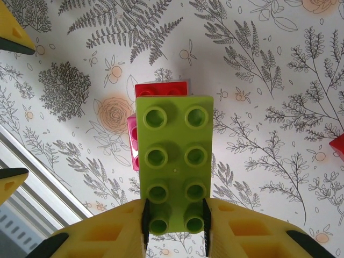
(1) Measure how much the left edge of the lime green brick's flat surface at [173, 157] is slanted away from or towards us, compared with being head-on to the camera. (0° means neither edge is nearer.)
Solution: towards by 3 degrees
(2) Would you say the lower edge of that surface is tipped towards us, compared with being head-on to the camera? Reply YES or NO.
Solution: NO
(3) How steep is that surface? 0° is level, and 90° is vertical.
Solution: 11 degrees
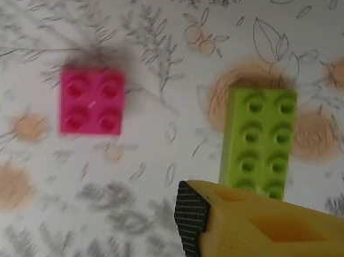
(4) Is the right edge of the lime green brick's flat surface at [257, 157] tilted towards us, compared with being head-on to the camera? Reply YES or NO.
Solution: NO
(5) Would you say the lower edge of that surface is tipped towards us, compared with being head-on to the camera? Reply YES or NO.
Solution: NO
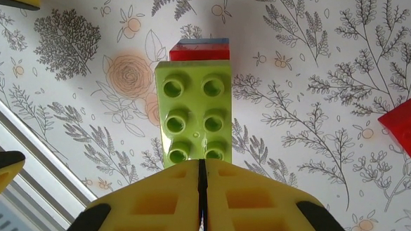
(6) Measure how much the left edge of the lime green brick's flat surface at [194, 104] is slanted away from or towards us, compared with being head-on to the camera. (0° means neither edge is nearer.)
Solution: away by 4 degrees
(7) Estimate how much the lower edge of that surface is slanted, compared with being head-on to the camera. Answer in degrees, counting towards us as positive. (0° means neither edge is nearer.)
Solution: -25
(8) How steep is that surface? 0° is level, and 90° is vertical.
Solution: 3 degrees
